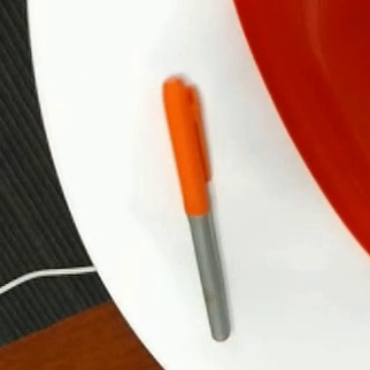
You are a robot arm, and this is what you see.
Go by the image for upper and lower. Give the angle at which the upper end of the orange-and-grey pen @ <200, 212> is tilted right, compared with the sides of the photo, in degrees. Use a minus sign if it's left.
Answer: -10
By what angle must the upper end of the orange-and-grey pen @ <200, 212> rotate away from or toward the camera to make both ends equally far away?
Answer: turn it away from the camera by 27 degrees
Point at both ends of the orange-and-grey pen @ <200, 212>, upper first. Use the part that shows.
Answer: <176, 75> and <222, 340>
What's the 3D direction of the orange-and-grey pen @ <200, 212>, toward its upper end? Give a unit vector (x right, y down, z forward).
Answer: (-0.17, -0.90, -0.41)
